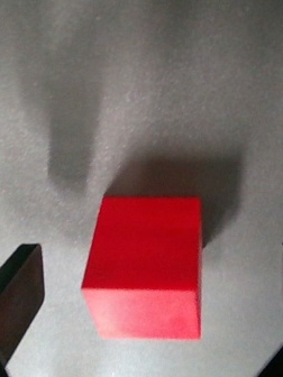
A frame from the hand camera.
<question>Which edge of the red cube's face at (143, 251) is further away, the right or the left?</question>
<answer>left</answer>
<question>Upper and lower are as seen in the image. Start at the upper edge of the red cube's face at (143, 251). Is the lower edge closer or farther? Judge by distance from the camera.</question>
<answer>closer</answer>
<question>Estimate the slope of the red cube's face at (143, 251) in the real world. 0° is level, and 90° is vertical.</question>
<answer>89°</answer>
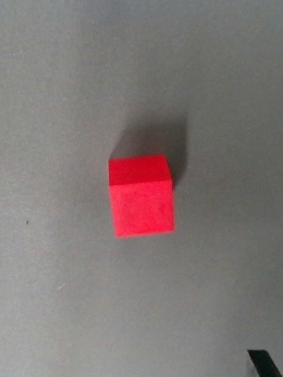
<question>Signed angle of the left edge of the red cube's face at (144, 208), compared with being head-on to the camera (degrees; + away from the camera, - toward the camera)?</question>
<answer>-5</answer>
